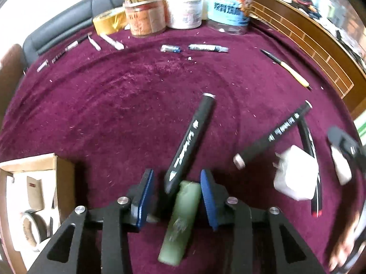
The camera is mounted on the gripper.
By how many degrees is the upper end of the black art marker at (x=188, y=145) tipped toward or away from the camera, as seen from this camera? away from the camera by 24°
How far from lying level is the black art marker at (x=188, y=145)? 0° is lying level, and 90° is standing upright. 1°
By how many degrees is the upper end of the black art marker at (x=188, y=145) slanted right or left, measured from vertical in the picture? right by 24°
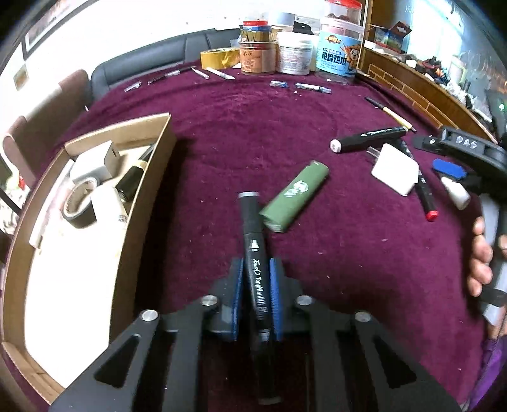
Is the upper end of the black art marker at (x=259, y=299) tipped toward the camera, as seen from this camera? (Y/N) N
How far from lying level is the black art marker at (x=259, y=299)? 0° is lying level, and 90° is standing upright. 2°
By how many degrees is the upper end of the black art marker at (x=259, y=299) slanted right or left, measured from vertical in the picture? left by 4°
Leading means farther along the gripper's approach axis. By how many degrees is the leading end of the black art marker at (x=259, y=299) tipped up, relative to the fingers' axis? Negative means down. 40
